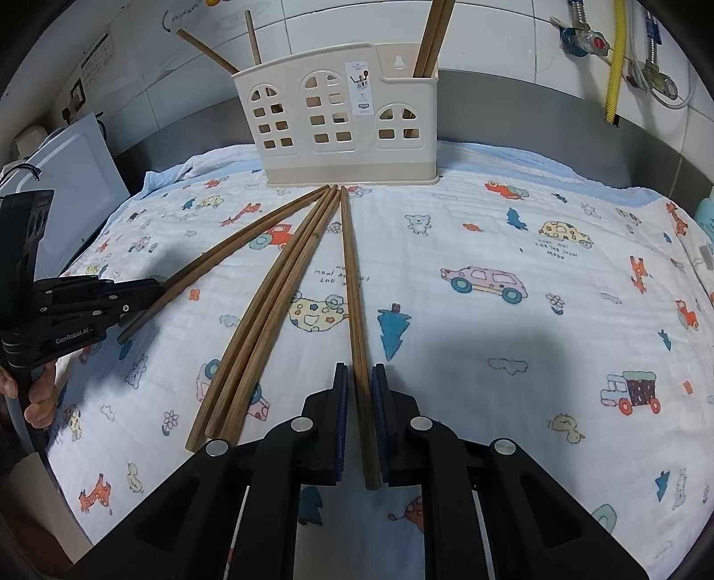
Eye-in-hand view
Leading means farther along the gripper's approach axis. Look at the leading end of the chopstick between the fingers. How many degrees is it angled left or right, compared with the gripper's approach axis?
5 deg left.
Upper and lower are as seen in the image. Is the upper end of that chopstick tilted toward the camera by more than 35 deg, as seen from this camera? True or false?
False.
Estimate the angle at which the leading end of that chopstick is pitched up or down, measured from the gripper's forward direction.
34 deg up.
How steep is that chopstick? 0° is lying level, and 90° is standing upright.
1 deg.
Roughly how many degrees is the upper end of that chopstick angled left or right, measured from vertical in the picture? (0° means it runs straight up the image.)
6 deg left.
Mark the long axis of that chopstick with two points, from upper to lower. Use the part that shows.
column 343, row 187 and column 373, row 489
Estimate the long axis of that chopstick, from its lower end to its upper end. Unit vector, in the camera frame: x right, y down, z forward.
[-0.08, -0.72, 0.69]
